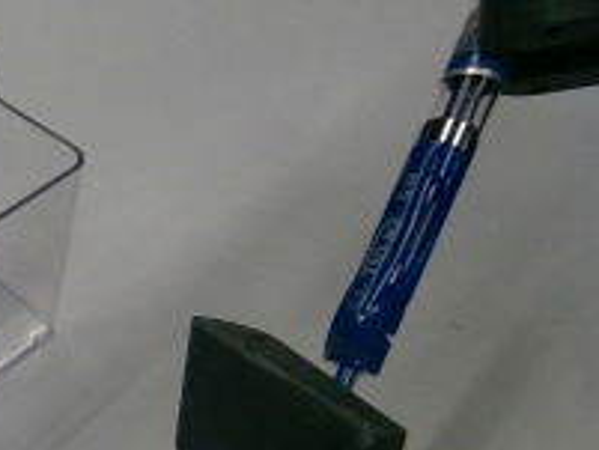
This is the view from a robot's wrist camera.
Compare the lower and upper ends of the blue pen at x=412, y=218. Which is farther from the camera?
upper
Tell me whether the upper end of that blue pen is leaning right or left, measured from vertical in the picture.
right
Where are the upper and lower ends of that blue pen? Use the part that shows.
x=501, y=14 and x=341, y=384
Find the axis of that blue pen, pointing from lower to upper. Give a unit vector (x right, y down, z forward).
(0.31, -0.91, 0.27)
